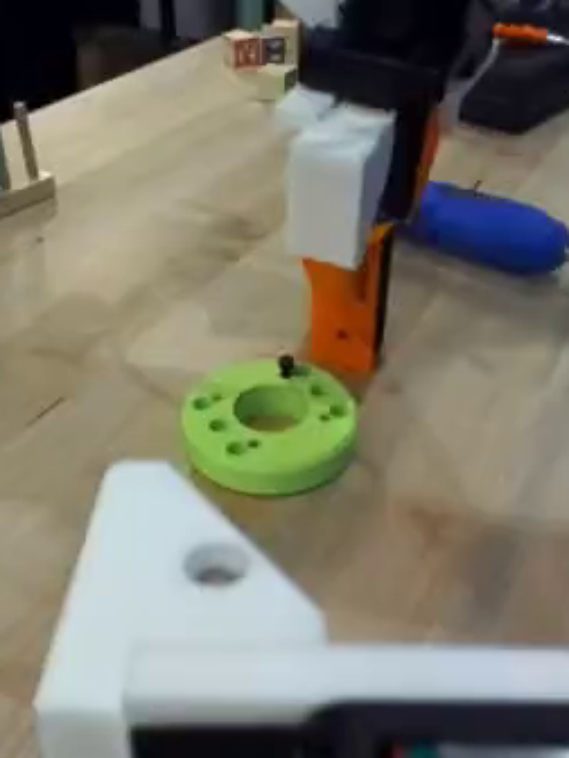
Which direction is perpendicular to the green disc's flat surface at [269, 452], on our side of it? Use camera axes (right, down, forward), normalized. [0.01, -0.78, -0.62]
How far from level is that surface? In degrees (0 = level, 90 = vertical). 1°
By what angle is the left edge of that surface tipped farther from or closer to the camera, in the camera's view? 0°
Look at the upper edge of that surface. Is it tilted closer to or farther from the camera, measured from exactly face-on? farther from the camera
